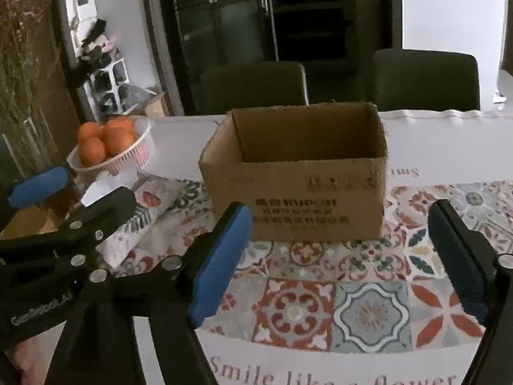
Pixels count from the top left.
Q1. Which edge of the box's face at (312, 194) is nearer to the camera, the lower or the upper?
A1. The upper edge.

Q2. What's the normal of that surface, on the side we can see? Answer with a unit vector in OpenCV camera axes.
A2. (-0.23, 0.69, -0.69)

